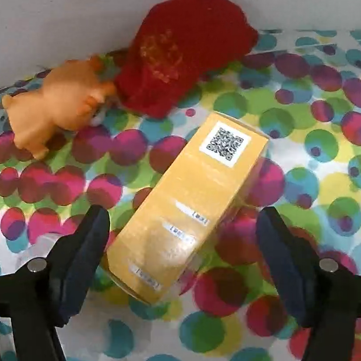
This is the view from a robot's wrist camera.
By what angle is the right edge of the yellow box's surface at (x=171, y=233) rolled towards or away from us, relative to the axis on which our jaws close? towards by 1°
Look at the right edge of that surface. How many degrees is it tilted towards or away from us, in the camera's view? towards by 3°
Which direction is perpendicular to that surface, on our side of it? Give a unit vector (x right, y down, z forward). [-0.03, -0.24, -0.97]
